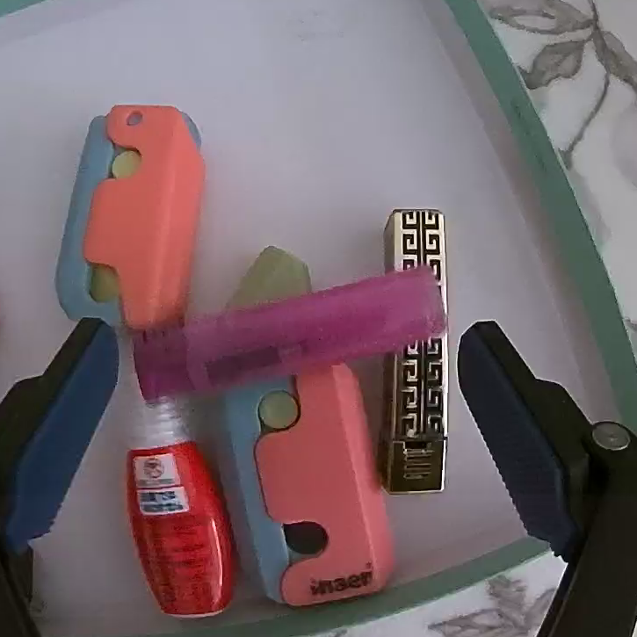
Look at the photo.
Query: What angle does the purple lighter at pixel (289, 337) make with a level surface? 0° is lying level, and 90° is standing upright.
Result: 8°
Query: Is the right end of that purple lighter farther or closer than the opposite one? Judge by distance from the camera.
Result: closer
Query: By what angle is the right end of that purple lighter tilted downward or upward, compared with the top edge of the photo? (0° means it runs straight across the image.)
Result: 13° up
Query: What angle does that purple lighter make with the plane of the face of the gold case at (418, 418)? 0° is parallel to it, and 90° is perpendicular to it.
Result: 13°
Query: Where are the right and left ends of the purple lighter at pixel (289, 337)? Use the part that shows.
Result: (441, 298) and (136, 368)
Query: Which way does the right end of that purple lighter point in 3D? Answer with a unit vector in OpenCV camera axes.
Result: [0.97, -0.24, -0.08]
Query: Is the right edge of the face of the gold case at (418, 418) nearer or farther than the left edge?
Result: farther
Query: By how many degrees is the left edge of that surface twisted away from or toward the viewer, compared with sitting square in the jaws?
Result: 3° toward
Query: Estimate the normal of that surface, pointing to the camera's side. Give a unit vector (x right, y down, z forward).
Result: [0.13, -0.08, -0.99]
